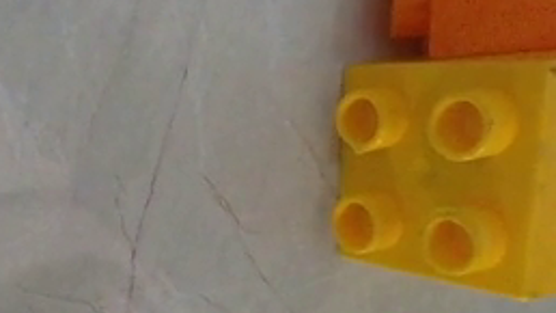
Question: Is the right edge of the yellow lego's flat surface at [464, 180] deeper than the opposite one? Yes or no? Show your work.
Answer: Normal (right, down, forward): x=-0.69, y=0.13, z=-0.72
Result: no

